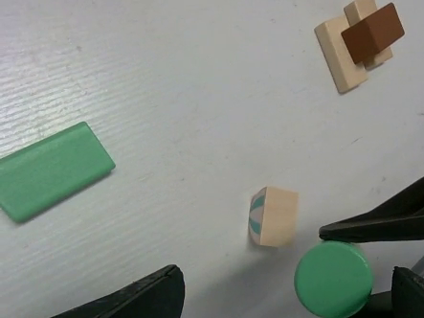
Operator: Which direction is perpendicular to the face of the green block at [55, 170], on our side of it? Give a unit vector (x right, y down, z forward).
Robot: x=0.42, y=-0.15, z=-0.90
